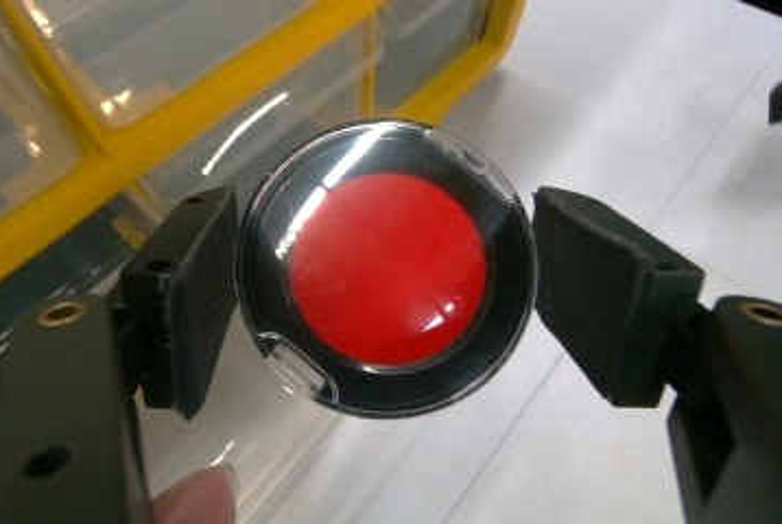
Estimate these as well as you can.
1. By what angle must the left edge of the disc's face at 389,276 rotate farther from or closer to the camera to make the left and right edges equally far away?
turn it farther from the camera by 6°
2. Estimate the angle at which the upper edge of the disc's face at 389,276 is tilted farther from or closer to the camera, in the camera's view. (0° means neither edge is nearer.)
farther by 7°
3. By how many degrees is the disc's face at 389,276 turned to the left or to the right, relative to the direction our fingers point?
right by 2°
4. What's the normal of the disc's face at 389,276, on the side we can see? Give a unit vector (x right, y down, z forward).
[0.10, -0.16, -0.98]
